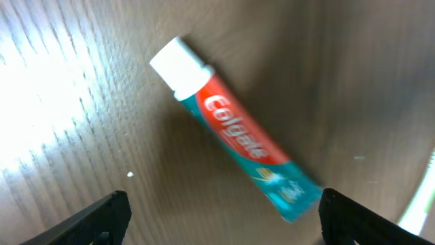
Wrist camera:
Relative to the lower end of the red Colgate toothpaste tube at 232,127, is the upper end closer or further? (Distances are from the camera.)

Closer.

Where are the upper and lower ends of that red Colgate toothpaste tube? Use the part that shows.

162,48 and 307,209

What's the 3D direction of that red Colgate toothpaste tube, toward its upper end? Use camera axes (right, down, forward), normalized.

[-0.63, -0.67, -0.40]

